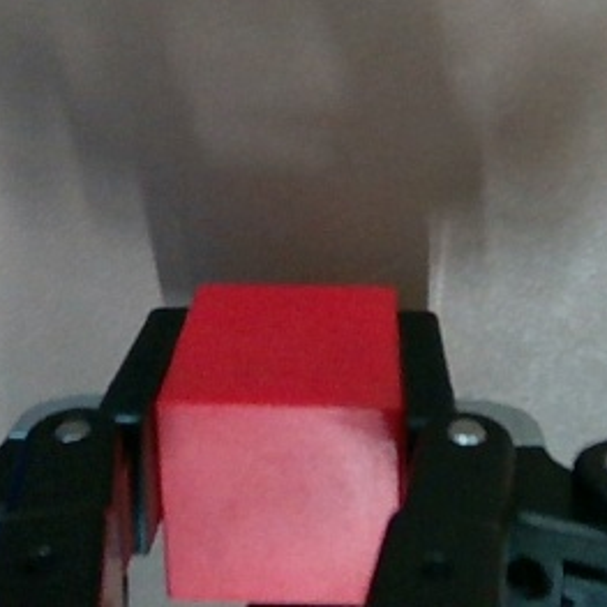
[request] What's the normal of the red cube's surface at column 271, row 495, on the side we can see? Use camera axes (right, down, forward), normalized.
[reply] (-0.08, 0.45, -0.89)
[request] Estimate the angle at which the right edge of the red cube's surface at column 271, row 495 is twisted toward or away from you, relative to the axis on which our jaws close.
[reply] 2 deg toward me
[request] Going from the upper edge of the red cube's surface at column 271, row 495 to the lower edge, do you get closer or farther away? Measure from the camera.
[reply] Farther away
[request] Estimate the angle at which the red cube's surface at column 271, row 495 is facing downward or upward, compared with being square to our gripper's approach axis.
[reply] 7 deg downward
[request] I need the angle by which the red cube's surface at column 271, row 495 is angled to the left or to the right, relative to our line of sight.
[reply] 8 deg to the left
